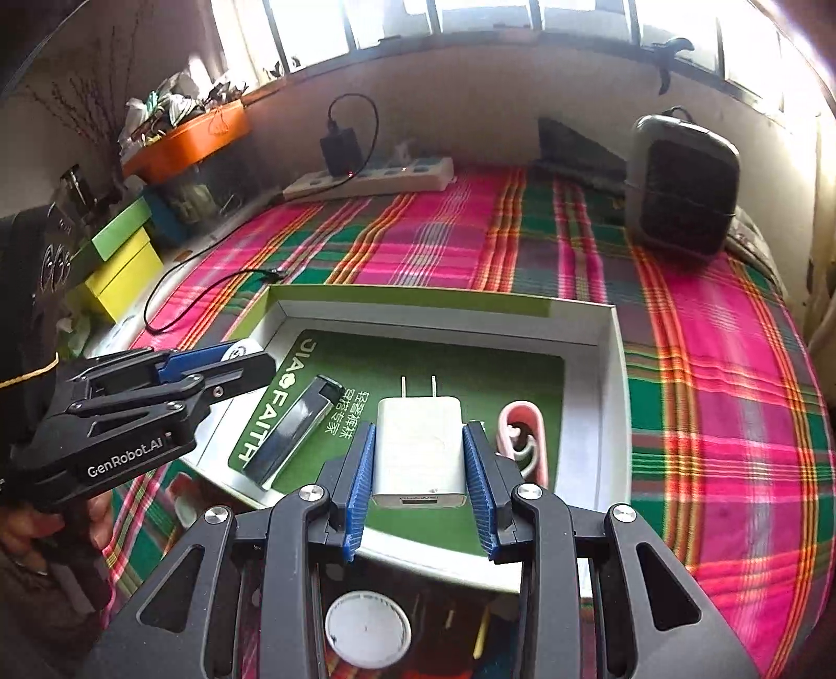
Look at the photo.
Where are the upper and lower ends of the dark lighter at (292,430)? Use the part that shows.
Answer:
(334,379) and (252,482)
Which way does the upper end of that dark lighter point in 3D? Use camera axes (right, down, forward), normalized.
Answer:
[0.54, -0.70, 0.47]
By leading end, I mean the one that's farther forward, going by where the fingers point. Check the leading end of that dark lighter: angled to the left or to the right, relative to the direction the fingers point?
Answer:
Right.
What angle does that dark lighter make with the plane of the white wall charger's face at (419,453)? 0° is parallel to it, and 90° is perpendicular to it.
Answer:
4 deg.
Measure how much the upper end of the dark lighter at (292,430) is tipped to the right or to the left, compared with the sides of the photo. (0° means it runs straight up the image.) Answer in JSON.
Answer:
{"direction": "right", "degrees": 39}
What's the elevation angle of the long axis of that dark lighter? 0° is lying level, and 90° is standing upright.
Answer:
2 deg.
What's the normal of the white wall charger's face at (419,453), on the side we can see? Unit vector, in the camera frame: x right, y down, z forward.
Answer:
[-0.01, -0.63, -0.78]
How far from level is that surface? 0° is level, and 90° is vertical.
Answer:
9 deg.
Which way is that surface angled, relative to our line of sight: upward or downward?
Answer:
Up.
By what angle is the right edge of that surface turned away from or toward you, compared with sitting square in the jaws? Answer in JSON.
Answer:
{"direction": "toward", "degrees": 1}
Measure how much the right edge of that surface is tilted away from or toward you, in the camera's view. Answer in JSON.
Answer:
{"direction": "toward", "degrees": 1}
